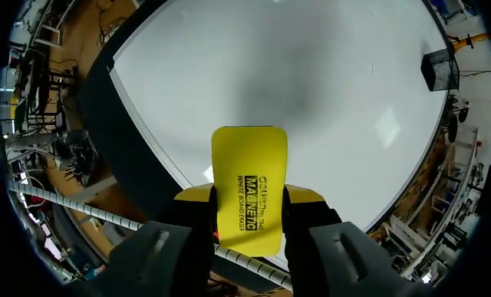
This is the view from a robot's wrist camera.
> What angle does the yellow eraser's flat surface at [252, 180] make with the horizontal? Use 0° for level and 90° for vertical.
9°
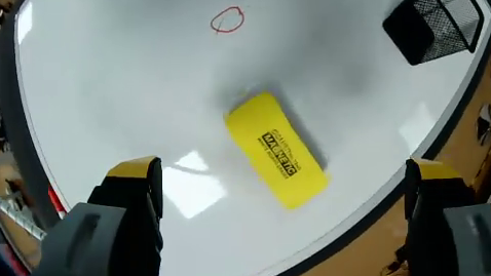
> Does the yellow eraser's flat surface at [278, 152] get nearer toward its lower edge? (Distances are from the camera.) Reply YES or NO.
NO
